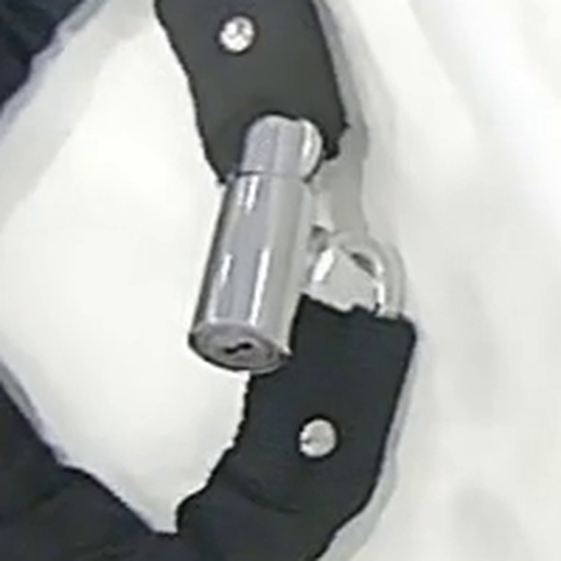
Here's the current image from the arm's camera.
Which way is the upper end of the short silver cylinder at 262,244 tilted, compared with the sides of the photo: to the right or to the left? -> right
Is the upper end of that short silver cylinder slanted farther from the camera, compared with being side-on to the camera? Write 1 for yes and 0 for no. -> 1
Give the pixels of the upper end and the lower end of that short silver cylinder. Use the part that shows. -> 290,117 and 233,370
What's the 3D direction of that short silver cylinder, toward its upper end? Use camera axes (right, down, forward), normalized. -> (0.17, -0.84, 0.52)
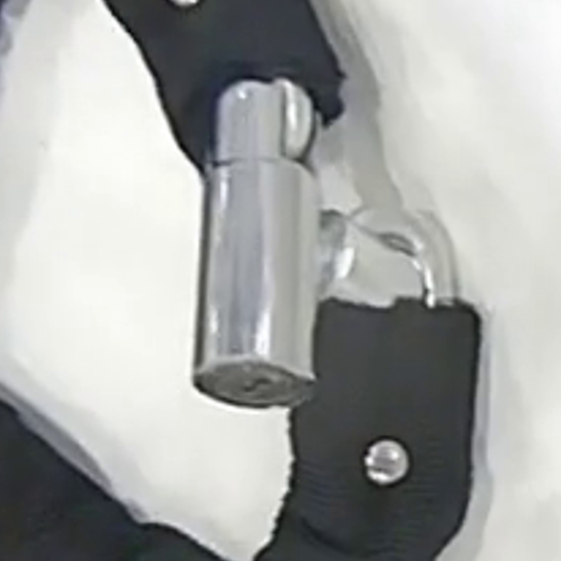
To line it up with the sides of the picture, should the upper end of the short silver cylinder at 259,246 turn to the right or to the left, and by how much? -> turn it left by 4 degrees
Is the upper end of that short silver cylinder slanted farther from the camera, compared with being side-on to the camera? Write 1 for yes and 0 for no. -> 1
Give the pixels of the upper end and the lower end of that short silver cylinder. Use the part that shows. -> 270,80 and 249,406
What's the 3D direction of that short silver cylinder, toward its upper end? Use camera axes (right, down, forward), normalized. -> (0.07, -0.88, 0.48)
